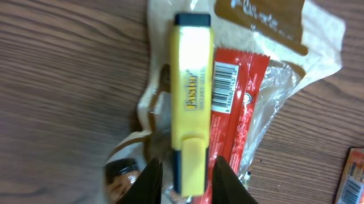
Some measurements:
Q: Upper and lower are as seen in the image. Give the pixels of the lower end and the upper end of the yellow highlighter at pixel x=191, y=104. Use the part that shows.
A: x=187, y=196 and x=195, y=13
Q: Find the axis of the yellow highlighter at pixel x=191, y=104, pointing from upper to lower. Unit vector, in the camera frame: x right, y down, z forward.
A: [-0.03, 0.98, 0.19]
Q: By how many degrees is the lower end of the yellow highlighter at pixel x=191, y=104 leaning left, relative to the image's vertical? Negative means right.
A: 2
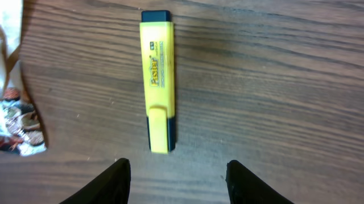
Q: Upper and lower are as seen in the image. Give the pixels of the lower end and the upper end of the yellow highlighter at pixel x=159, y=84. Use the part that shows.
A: x=162, y=153 and x=157, y=10
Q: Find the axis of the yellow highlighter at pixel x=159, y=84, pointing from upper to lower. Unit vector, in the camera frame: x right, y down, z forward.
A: [0.00, 0.95, 0.32]
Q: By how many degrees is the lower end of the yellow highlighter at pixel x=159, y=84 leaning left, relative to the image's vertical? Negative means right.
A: -2
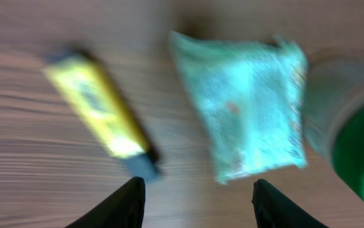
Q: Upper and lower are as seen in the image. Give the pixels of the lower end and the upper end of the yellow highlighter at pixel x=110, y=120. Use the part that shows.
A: x=154, y=177 and x=59, y=53
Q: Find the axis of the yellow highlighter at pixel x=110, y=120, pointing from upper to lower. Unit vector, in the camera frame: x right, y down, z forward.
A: [0.44, 0.79, 0.42]
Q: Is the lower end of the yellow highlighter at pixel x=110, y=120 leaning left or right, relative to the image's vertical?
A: right
